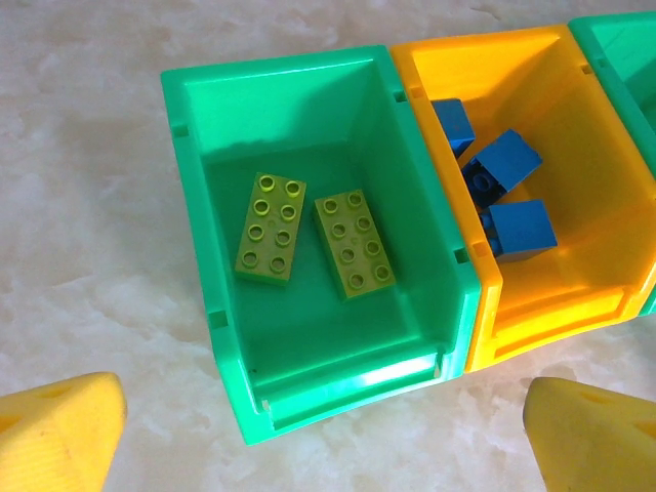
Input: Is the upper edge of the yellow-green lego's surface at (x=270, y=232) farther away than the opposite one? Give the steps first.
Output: Normal (right, down, forward): [0.17, -0.28, -0.95]
Result: Yes
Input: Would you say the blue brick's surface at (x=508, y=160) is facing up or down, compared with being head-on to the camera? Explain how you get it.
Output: Normal (right, down, forward): [0.14, -0.31, -0.94]
Result: Up
